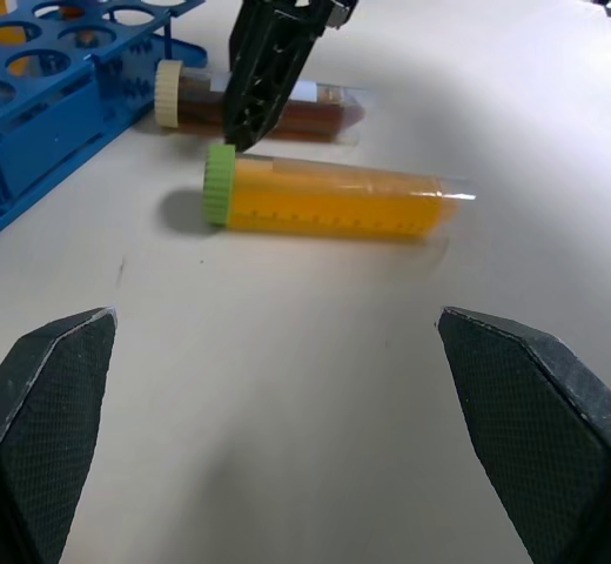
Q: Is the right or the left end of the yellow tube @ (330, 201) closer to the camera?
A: the left end
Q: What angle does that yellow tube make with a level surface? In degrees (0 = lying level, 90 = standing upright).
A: 2 degrees
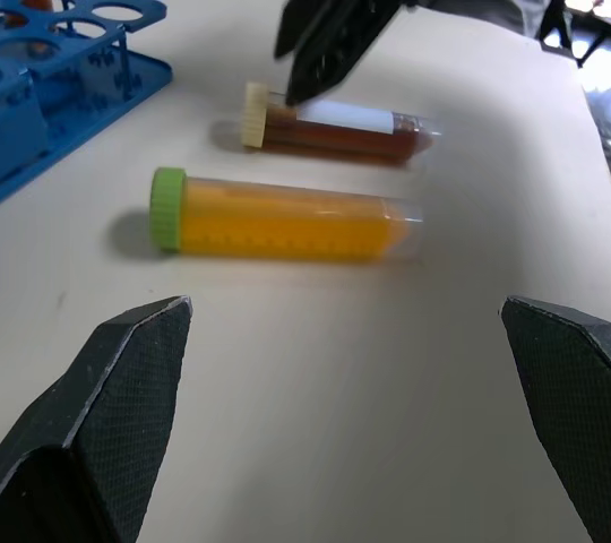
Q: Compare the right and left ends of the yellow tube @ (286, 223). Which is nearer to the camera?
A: the left end
